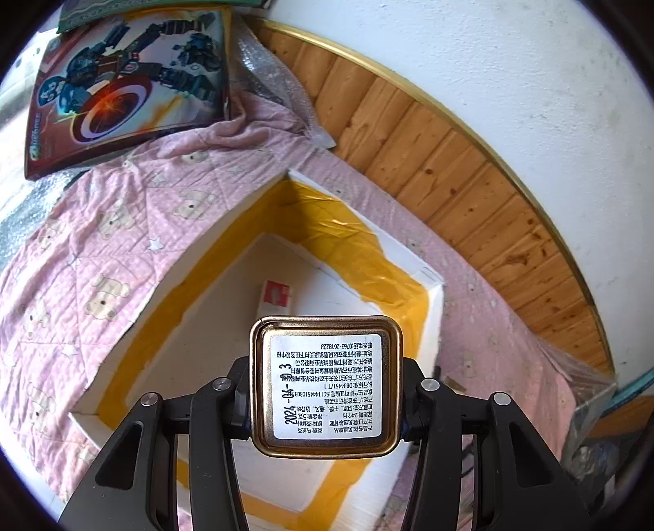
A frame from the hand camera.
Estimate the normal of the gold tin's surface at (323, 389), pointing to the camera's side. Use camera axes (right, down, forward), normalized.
x=0.06, y=-0.29, z=-0.95
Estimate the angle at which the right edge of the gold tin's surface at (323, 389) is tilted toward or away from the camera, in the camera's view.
away from the camera by 3 degrees
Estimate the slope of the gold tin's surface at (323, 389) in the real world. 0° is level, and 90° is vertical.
25 degrees
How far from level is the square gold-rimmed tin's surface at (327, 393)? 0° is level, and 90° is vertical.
24 degrees
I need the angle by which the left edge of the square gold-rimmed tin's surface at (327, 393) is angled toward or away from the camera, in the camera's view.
toward the camera by 4 degrees
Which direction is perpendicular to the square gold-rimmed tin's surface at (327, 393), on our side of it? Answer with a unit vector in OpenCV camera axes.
x=0.06, y=-0.30, z=-0.95
